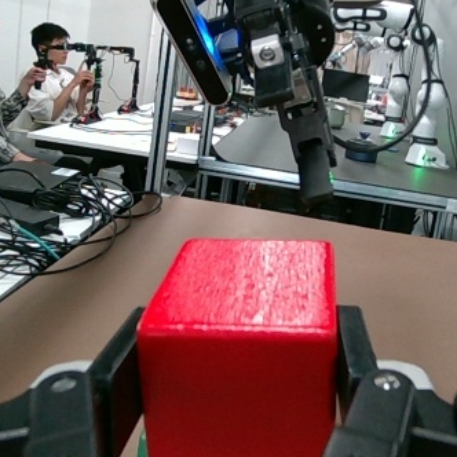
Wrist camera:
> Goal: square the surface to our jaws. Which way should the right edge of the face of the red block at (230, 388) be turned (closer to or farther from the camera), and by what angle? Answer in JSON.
{"turn": "farther", "degrees": 1}
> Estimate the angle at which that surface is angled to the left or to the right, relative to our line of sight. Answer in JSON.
{"direction": "left", "degrees": 6}
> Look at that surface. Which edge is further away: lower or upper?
The lower edge
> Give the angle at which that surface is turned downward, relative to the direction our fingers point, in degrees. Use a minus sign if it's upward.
9
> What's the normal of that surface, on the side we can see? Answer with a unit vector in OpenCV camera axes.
(-0.10, 0.41, -0.91)
